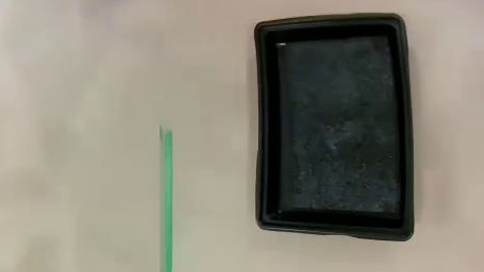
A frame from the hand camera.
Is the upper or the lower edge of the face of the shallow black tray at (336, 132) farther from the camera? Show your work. Normal (right, down, forward): (-0.36, -0.14, -0.92)
Result: The upper edge
